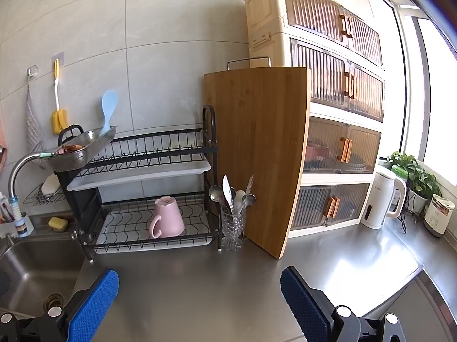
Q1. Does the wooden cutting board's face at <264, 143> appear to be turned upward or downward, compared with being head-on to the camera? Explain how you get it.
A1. Normal (right, down, forward): (-0.74, 0.21, -0.64)
Result: Down.

